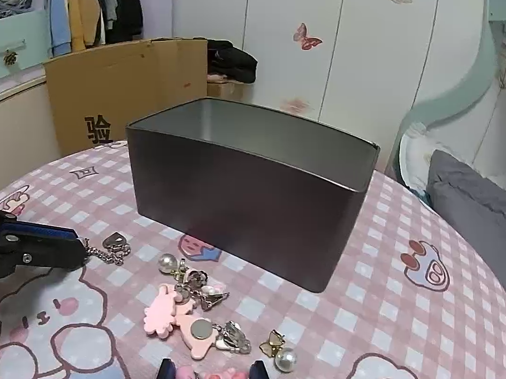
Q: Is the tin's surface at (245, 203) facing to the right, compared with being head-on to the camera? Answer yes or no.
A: no
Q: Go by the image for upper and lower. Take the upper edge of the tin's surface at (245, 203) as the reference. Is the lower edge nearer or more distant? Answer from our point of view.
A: more distant
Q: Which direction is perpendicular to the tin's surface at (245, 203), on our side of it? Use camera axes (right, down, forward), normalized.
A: [-0.44, 0.40, -0.80]
